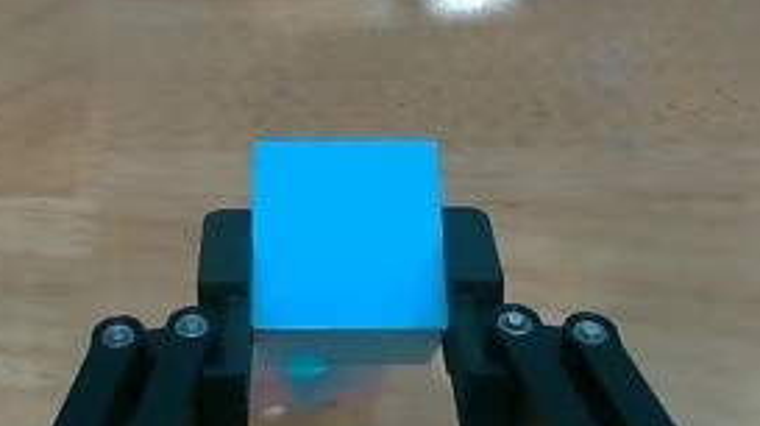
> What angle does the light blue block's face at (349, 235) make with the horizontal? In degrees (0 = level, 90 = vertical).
5 deg.
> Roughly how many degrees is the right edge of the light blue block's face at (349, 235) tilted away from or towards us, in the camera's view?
Away by 2 deg.
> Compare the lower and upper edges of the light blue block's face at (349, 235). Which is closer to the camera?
Lower.
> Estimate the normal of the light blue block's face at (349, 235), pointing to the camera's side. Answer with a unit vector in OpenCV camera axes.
x=0.06, y=-0.41, z=-0.91
